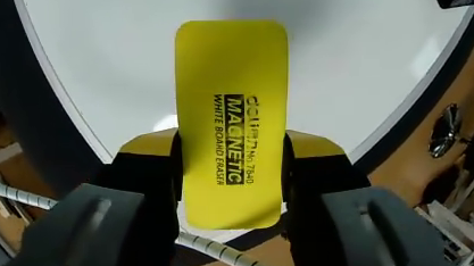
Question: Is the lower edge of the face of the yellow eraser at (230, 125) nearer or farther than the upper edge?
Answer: Farther.

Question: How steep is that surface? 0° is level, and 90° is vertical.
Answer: 5°.

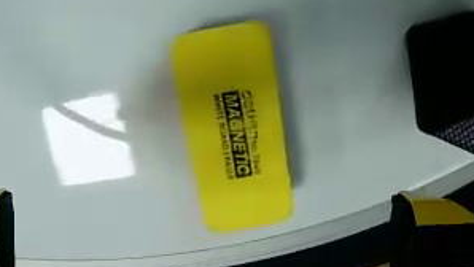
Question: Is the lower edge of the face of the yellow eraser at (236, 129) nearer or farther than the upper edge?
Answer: Farther.

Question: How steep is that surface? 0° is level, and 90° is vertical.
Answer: 2°.

